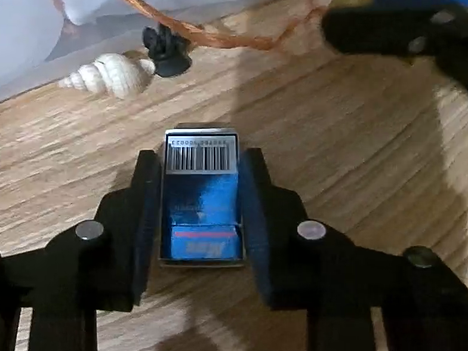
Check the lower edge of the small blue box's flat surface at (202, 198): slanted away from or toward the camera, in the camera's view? toward the camera
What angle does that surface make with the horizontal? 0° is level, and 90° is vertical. 8 deg
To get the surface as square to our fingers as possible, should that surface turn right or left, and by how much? turn it 3 deg left
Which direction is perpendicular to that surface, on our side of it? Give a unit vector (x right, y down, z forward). [0.13, -0.23, -0.96]
